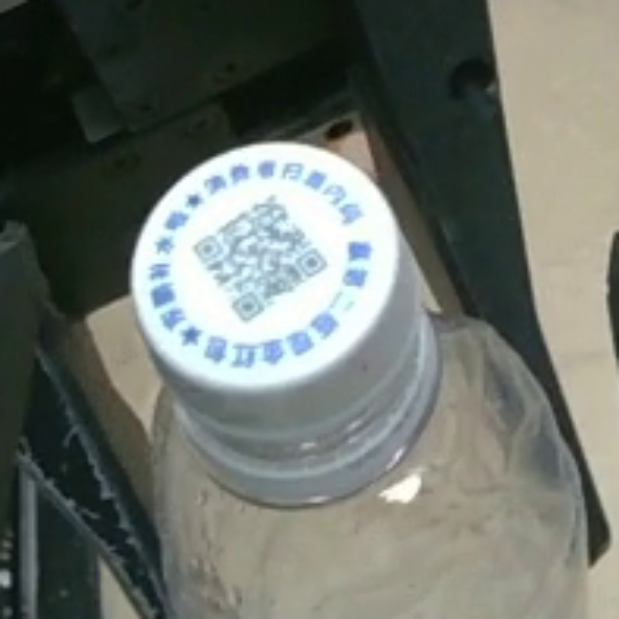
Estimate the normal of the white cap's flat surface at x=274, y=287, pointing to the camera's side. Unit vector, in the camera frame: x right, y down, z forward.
[-0.19, -0.39, -0.90]

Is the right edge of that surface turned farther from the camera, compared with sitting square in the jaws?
no

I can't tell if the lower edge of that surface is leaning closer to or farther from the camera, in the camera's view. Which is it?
closer

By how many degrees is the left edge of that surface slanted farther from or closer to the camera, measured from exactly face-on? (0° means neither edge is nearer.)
farther by 13°

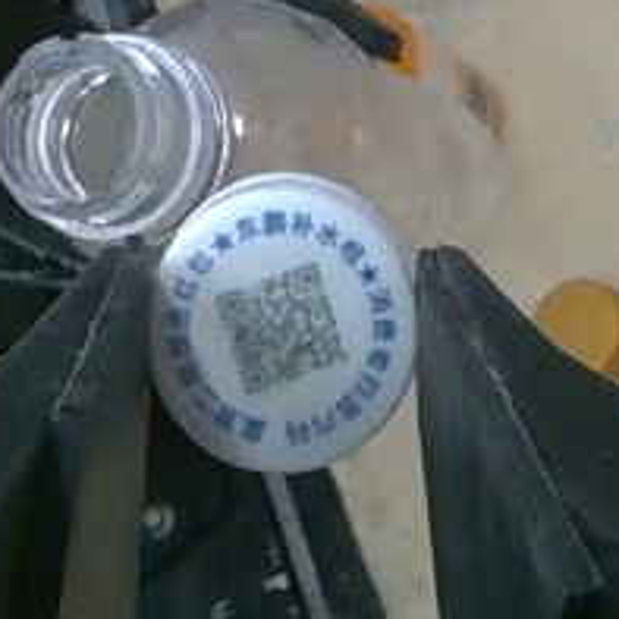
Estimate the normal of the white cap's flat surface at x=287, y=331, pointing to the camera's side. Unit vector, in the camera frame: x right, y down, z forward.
[0.01, 0.18, -0.98]

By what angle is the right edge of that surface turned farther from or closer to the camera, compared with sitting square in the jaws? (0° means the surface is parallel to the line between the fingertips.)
0°

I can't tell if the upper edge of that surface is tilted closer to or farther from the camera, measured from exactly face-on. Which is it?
closer

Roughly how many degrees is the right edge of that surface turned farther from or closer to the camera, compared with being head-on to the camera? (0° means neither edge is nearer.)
0°

